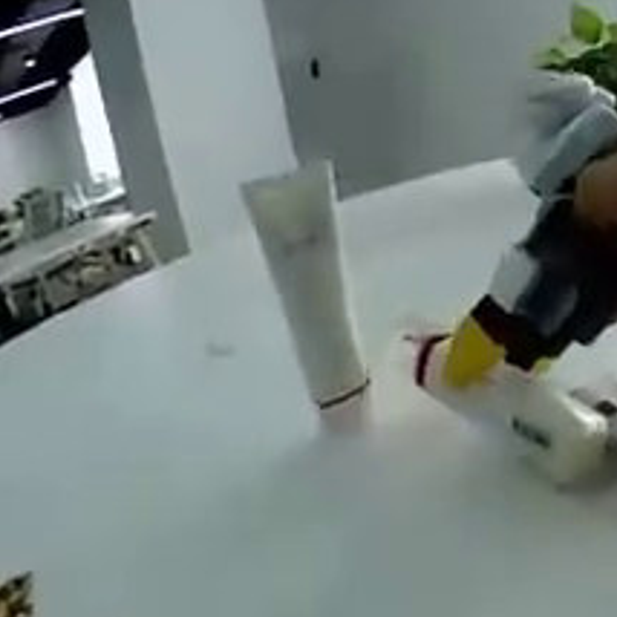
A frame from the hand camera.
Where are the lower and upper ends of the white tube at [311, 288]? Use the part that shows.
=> [342, 405] and [281, 172]
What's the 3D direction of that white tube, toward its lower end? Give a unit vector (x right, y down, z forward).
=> [0.25, 0.93, 0.27]
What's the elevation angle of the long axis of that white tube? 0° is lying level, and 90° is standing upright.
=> 87 degrees
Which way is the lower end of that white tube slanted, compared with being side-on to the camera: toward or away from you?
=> Away
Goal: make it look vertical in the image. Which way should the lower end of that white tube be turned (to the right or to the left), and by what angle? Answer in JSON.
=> {"turn": "left", "degrees": 15}
